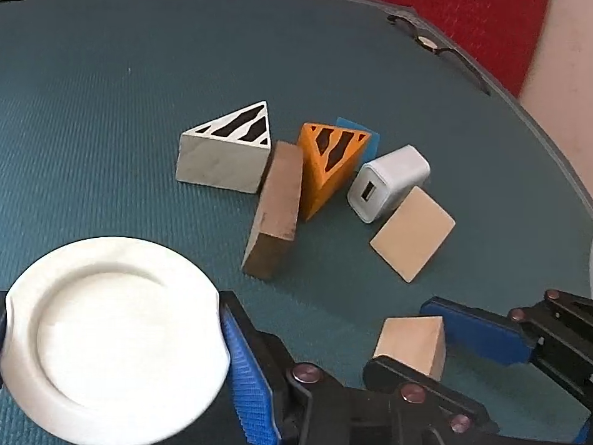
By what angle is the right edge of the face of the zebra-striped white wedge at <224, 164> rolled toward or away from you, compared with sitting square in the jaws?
toward me by 18 deg
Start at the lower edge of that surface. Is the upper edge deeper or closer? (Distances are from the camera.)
closer
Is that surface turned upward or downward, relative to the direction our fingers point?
downward
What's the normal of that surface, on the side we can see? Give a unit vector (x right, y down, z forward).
(0.02, 0.72, -0.69)
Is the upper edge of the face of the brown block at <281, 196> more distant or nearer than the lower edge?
more distant
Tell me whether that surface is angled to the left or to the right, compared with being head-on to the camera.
to the right
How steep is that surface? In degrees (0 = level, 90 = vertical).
1 deg
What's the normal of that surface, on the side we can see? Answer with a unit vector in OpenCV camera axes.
(0.31, -0.63, -0.72)
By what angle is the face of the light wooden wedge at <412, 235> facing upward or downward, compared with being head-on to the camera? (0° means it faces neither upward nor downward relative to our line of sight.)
upward by 7 deg
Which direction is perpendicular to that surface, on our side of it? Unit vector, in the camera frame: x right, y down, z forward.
(-0.19, -0.15, -0.97)
